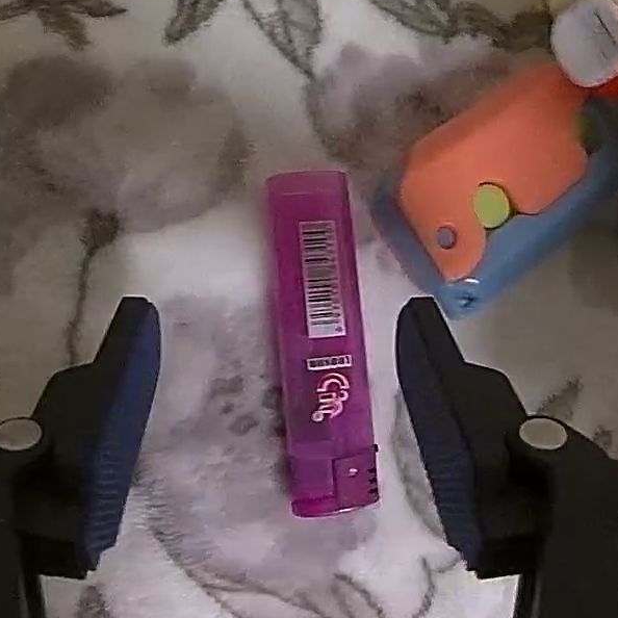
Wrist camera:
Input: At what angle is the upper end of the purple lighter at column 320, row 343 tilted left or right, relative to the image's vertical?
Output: 5 degrees left
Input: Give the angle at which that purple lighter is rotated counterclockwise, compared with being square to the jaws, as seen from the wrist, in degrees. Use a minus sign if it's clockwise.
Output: 5
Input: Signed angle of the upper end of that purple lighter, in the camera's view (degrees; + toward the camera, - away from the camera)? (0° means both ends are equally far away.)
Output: 4
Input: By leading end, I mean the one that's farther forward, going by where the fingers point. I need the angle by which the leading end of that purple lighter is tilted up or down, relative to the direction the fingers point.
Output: 60 degrees up
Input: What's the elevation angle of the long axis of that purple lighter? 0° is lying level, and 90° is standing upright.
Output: 2 degrees
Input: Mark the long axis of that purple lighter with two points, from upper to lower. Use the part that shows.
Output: column 305, row 171 and column 334, row 514
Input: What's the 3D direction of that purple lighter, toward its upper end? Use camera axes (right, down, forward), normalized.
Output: [-0.08, -1.00, 0.00]
